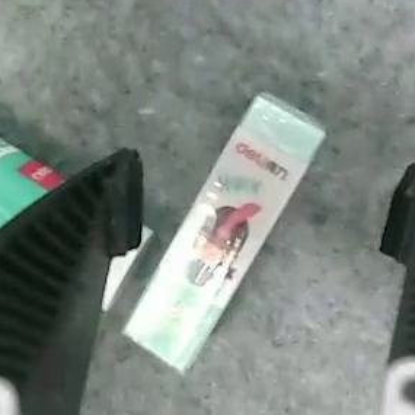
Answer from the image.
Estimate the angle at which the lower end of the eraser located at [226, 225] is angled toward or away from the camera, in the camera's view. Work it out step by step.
Ends: lower [153, 353]; upper [294, 108]
Axis, upper to lower (right, down, forward): x=-0.48, y=0.82, z=0.31
Result: Away from the camera by 19 deg.

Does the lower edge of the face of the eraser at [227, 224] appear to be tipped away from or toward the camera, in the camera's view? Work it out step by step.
Normal (right, down, forward): x=-0.17, y=0.25, z=-0.95
Result: Away from the camera.

